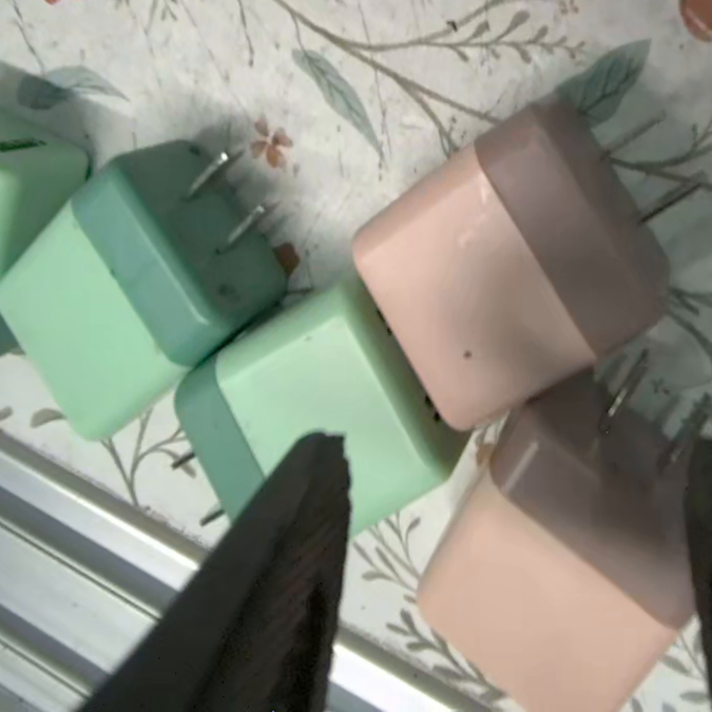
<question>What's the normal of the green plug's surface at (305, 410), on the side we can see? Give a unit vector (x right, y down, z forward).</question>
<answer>(-0.42, 0.35, -0.84)</answer>
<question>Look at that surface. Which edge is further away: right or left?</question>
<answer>The left edge</answer>
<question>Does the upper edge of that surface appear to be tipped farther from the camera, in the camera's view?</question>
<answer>No</answer>
